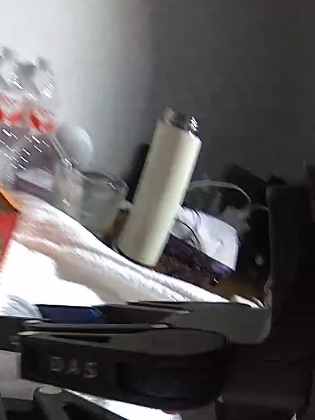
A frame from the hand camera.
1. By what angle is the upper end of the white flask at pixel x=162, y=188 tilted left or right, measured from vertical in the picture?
17 deg right.
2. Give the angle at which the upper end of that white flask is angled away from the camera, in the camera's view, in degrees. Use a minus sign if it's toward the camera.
-7
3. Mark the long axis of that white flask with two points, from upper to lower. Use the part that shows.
x=181, y=113 and x=136, y=261
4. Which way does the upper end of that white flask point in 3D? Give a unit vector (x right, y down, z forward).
[0.36, -0.92, -0.17]
